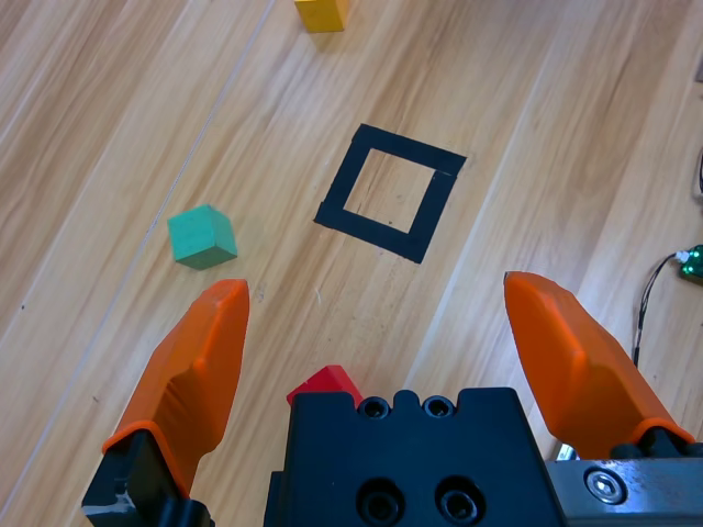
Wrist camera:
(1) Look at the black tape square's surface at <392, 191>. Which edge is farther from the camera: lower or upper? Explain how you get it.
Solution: Normal (right, down, forward): [-0.22, -0.23, -0.95]
Result: upper
